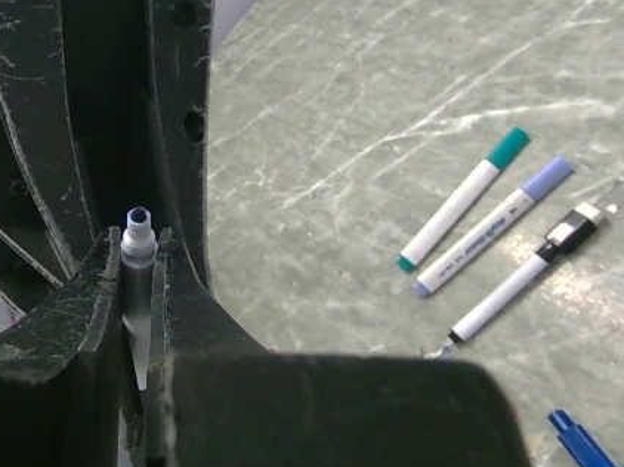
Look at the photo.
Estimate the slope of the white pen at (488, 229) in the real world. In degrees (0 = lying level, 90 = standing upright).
1°.

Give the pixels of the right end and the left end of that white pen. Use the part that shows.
(567, 161) and (417, 292)

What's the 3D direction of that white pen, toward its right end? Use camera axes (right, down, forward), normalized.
[0.71, -0.69, -0.12]

